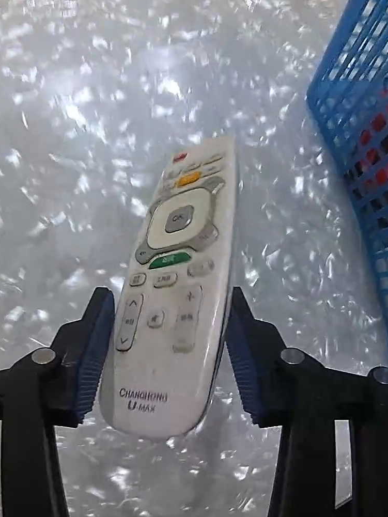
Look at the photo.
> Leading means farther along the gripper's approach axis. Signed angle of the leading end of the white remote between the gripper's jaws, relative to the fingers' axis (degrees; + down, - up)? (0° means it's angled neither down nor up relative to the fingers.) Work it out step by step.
Ends: upper (205, 130); lower (143, 438)
Axis, lower to upper (right, down, forward): [0.15, -0.87, 0.46]
Fingers: [-0.08, -0.39, 0.92]
Result: -40
